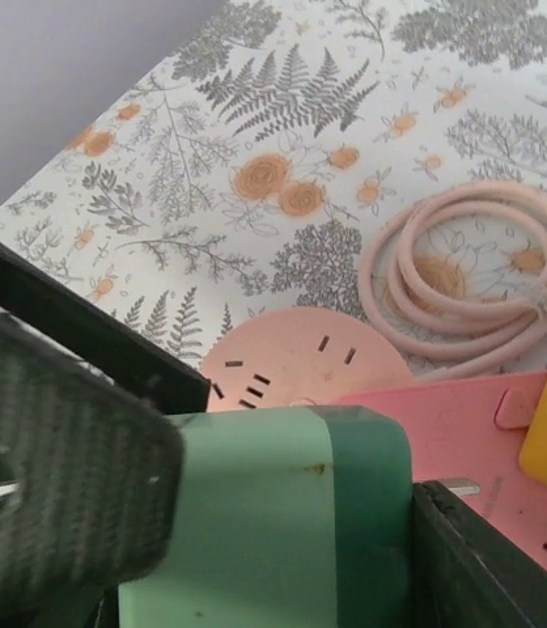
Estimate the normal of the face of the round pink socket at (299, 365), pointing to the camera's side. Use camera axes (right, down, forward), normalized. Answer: x=-0.11, y=-0.43, z=-0.89
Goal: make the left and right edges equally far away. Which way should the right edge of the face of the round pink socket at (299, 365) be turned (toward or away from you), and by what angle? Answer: Turn it 4° away from me.
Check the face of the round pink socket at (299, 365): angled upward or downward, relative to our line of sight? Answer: Upward.
